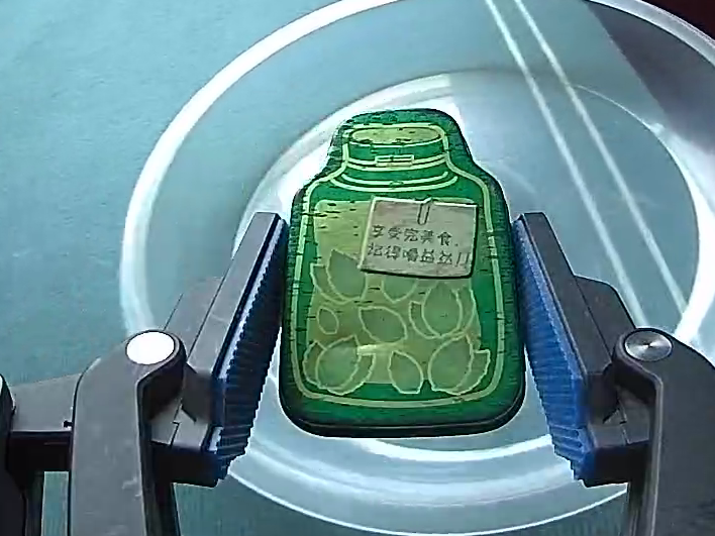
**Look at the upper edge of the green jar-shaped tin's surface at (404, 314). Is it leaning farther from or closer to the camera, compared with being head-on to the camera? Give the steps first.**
Normal (right, down, forward): x=-0.11, y=-0.36, z=-0.93
Result: Farther from the camera

